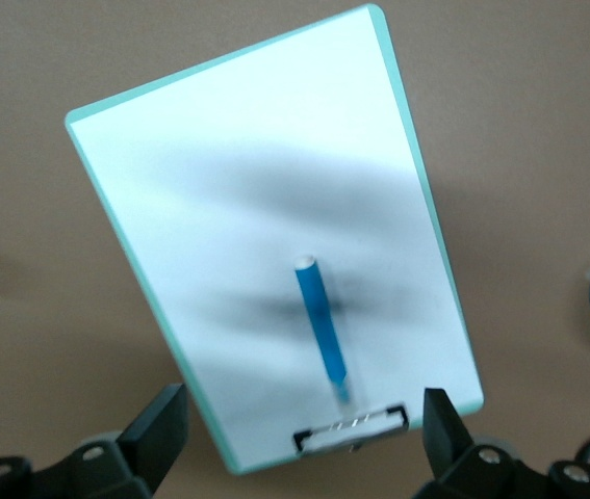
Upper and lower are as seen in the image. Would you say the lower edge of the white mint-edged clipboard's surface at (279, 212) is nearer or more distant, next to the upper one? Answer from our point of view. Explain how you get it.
Normal (right, down, forward): x=-0.10, y=0.24, z=-0.96
Result: More distant.
